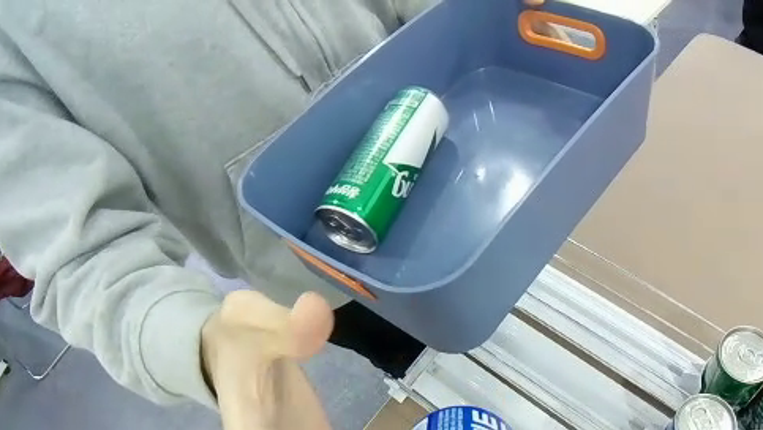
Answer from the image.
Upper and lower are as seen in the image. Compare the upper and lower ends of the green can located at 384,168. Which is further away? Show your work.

Ends: upper 434,94; lower 337,244
Axis, lower to upper (right, down, forward): (0.47, -0.79, 0.39)
Result: The upper end

